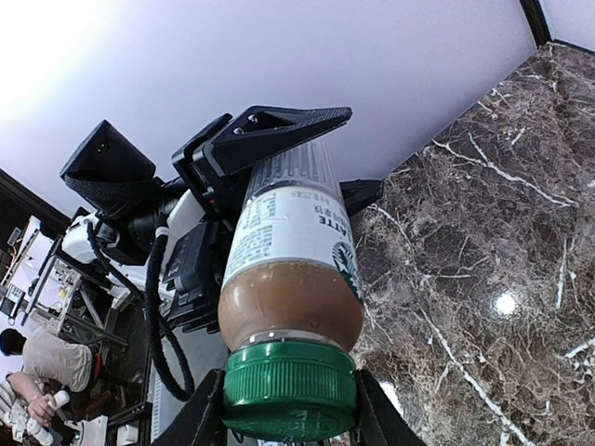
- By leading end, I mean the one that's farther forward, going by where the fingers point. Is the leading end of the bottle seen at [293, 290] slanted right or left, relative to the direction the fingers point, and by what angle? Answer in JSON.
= {"direction": "right", "degrees": 1}
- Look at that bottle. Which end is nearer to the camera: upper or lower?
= lower
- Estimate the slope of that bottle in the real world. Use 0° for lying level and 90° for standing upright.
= 2 degrees
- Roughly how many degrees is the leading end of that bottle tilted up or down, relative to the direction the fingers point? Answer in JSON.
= {"direction": "up", "degrees": 18}
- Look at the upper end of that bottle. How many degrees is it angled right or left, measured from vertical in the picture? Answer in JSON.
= {"direction": "right", "degrees": 1}
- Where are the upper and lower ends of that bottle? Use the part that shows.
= [295, 139] and [290, 441]
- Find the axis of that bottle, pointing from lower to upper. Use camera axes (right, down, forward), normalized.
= x=0.00, y=-0.68, z=0.73
